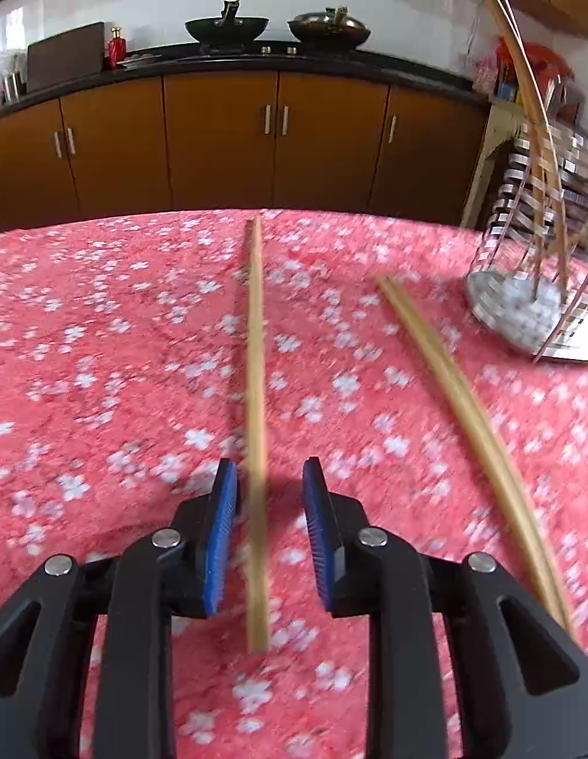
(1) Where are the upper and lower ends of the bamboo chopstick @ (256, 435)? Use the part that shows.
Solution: (256, 215) and (259, 652)
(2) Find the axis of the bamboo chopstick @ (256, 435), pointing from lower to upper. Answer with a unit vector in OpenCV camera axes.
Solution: x=-0.07, y=-0.78, z=0.62
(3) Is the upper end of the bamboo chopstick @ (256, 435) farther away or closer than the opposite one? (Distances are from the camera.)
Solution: farther away
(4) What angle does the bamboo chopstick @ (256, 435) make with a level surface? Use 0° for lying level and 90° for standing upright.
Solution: 0°
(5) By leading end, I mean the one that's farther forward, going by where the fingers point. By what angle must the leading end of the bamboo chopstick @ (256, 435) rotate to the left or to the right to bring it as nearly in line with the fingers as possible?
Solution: turn it right by 2°
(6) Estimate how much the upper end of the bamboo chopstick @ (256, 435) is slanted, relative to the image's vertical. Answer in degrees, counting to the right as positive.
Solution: 0
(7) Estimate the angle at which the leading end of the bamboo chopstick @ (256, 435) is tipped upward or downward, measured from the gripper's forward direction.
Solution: up by 36°
